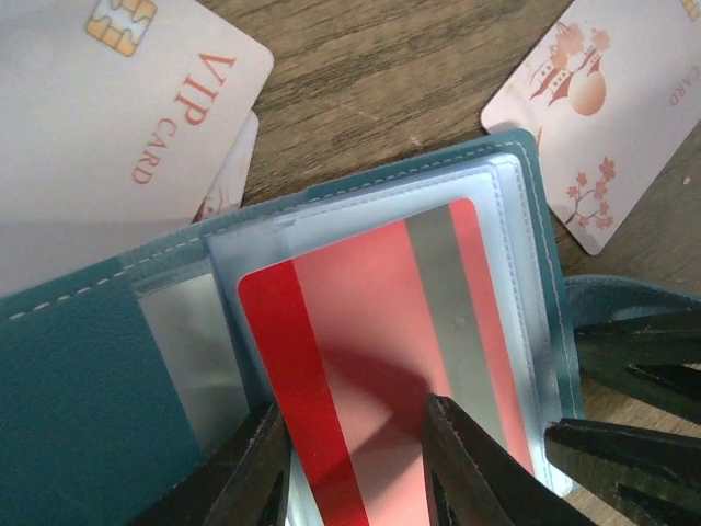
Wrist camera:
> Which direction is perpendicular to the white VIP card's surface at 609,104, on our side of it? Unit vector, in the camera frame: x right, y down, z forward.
x=0.29, y=0.12, z=-0.95
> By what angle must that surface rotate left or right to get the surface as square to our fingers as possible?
turn it left by 19 degrees
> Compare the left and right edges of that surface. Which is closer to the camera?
left
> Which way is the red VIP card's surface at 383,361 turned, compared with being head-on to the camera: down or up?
down
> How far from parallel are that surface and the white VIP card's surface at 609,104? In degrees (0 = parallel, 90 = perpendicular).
2 degrees
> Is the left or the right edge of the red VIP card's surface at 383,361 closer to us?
left
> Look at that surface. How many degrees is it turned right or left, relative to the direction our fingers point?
right by 20 degrees
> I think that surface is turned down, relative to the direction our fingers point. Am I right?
nope
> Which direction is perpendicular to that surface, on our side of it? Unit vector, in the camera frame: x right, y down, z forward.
x=0.32, y=0.10, z=-0.94
